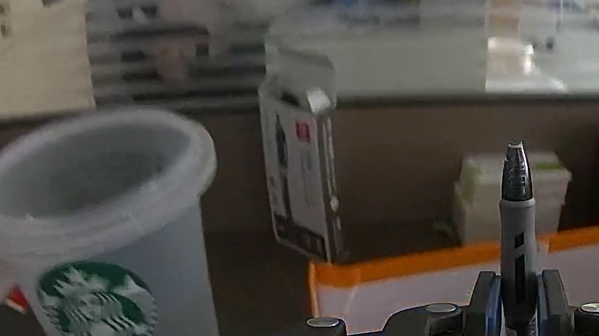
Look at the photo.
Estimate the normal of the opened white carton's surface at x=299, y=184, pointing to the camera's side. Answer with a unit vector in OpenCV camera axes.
x=-0.71, y=0.38, z=-0.59

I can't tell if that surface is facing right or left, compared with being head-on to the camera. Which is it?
left

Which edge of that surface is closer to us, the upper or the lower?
the upper edge

